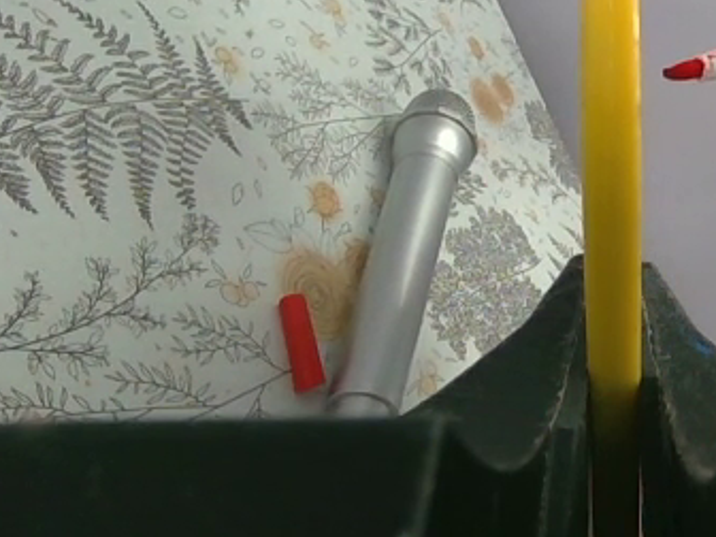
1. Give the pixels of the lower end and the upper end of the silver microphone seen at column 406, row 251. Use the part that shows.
column 360, row 420 and column 451, row 92
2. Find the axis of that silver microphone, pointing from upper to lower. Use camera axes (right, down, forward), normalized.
[-0.23, 0.74, -0.63]
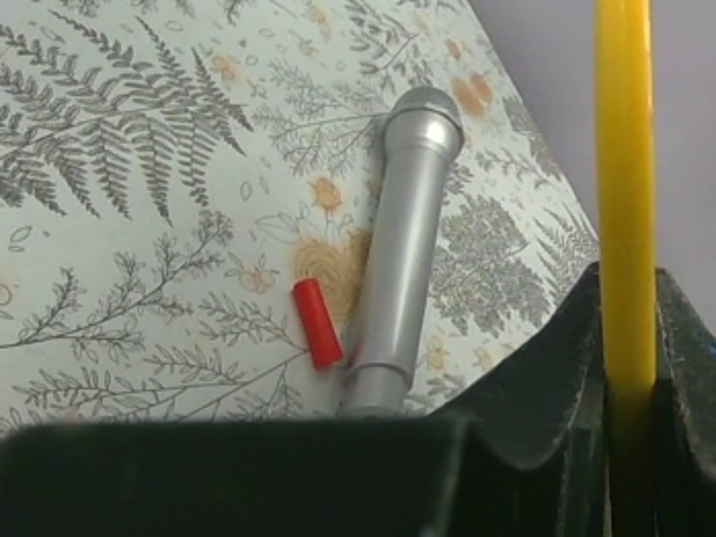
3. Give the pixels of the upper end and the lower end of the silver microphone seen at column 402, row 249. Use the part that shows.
column 429, row 87 and column 374, row 418
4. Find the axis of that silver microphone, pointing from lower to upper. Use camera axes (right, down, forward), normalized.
[0.14, -0.73, 0.67]
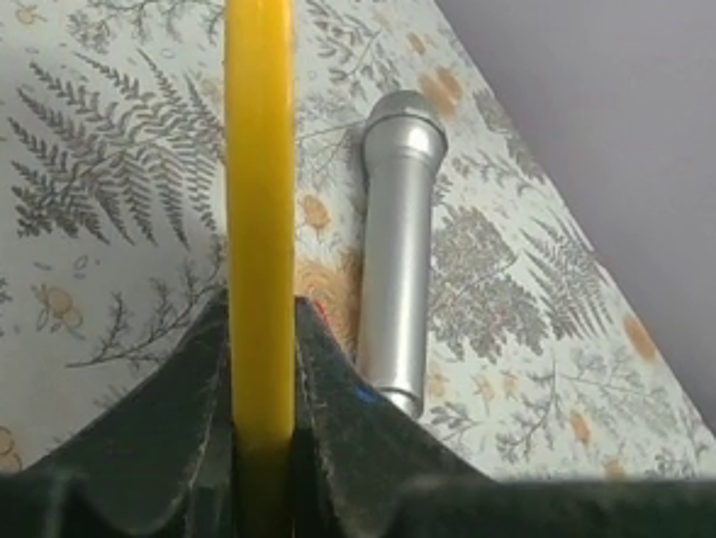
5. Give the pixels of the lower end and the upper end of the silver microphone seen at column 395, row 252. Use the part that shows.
column 389, row 415 and column 402, row 91
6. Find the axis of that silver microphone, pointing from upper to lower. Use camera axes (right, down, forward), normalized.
[-0.06, 0.74, -0.68]
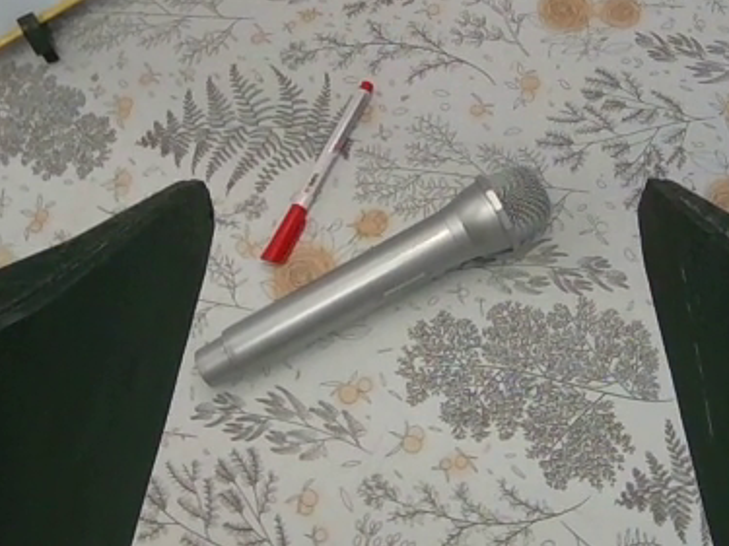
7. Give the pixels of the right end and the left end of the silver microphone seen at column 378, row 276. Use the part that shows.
column 545, row 189 and column 198, row 369
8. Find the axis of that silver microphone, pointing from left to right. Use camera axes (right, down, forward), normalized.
[0.88, -0.44, -0.14]
